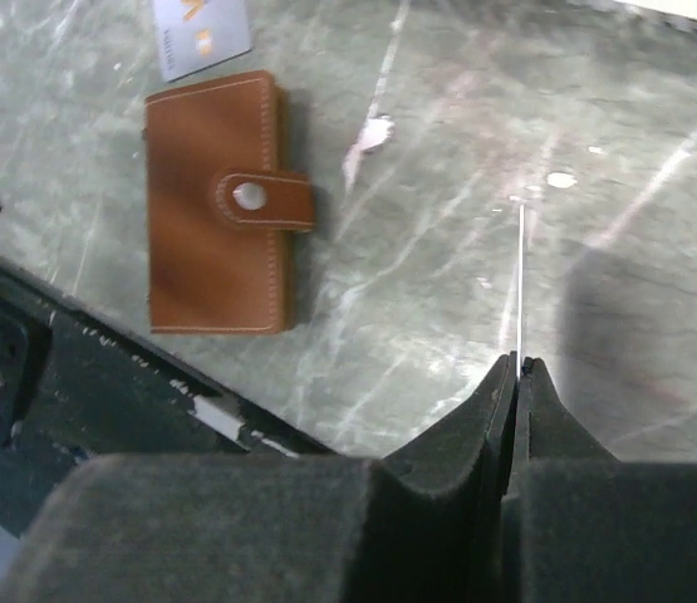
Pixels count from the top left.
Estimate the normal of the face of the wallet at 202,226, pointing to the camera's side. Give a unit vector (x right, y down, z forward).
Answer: x=-0.63, y=0.04, z=-0.77
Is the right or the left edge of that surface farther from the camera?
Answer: The left edge
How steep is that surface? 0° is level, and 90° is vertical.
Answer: 1 degree
